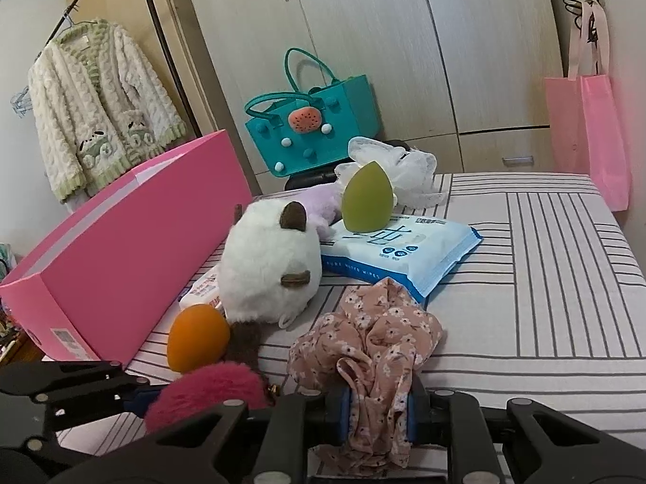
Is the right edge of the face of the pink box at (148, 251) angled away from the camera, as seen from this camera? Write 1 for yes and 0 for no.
1

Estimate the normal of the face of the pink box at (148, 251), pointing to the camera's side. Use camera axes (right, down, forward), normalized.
(0.90, -0.10, -0.42)

